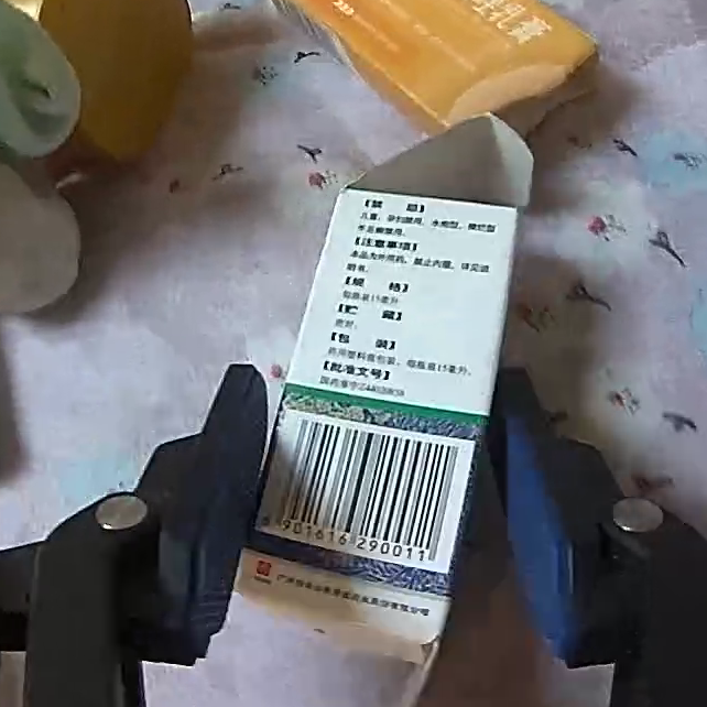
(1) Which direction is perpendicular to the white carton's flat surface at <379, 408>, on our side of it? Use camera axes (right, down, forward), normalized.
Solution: [-0.21, -0.35, -0.91]
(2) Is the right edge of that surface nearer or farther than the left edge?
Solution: Nearer
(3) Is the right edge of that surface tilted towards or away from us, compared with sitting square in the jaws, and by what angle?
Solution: 11° towards
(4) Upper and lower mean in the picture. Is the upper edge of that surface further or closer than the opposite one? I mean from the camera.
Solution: Further
